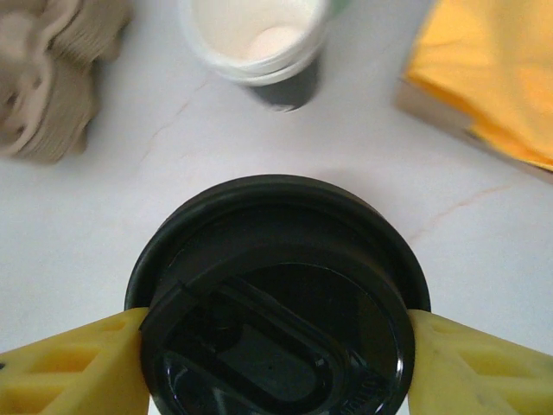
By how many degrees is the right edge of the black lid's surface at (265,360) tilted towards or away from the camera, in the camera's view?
Away by 1°.
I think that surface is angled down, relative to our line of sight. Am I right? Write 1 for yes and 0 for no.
1
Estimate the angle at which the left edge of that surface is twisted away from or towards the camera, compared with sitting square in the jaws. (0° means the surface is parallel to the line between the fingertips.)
Towards by 3°.
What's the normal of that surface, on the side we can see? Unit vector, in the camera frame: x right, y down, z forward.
x=0.04, y=0.26, z=-0.96
